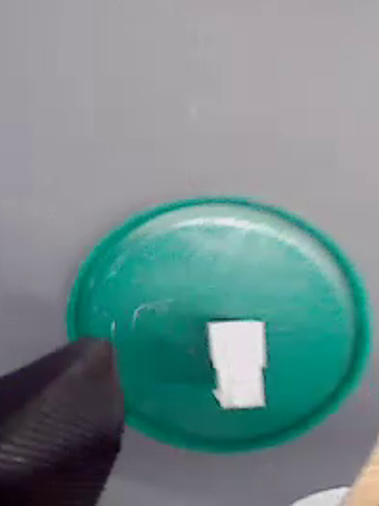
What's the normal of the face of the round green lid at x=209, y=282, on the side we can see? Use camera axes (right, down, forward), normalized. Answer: [-0.04, 0.17, -0.98]
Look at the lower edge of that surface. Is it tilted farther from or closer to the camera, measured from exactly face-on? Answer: farther from the camera
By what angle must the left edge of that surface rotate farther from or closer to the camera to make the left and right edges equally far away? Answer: 0°
